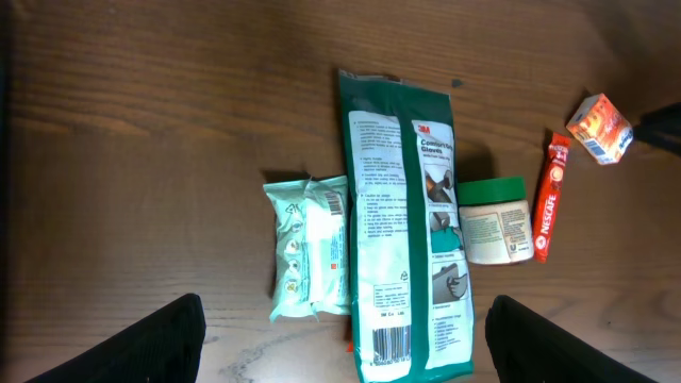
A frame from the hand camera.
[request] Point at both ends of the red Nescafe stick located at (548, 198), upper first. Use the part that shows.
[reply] (561, 133) and (536, 261)
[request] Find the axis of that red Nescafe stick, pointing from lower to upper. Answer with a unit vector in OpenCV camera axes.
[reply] (0.25, -0.97, 0.09)
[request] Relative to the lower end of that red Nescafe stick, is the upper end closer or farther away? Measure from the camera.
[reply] Farther away.
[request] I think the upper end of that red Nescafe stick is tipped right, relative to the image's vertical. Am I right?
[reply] Yep.
